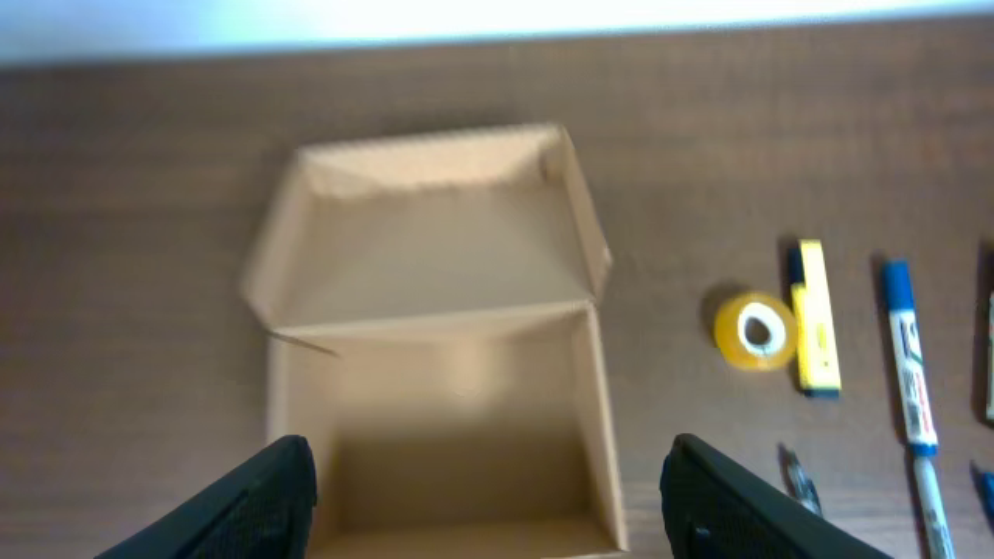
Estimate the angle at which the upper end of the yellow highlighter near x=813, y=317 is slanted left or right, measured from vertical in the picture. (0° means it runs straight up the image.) Left by 7 degrees.
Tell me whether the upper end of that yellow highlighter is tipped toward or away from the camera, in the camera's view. Away.
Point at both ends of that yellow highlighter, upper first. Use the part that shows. x=804, y=239 and x=823, y=396
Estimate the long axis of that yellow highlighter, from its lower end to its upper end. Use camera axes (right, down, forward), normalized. x=0.02, y=-0.97, z=0.22
